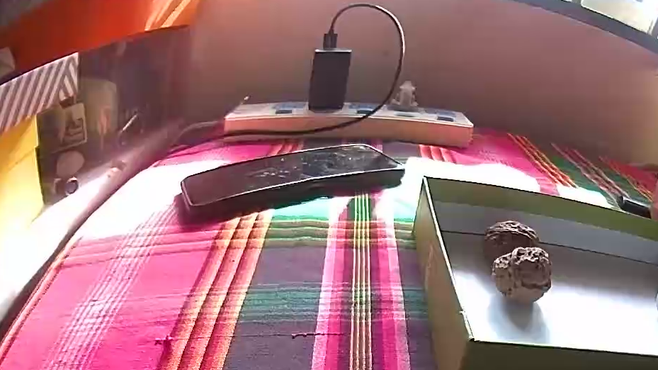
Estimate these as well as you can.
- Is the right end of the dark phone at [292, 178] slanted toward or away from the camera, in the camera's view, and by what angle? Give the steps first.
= Ends: right [403, 161]; left [183, 206]
Axis, left to right (right, down, forward): x=0.90, y=-0.13, z=0.41
Result: away from the camera by 21 degrees
